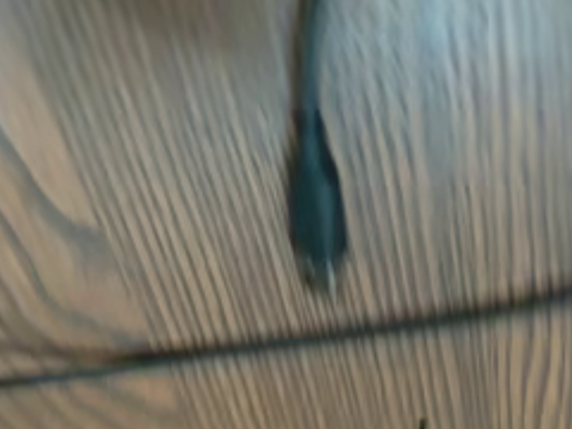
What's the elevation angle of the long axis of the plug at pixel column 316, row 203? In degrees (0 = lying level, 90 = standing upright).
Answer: 0°
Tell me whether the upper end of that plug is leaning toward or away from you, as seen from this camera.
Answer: Toward
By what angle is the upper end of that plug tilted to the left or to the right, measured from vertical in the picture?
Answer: Left by 5°
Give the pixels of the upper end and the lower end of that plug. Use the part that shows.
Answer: column 309, row 113 and column 323, row 292
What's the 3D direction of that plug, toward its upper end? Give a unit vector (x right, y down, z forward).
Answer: (-0.09, -0.84, -0.53)
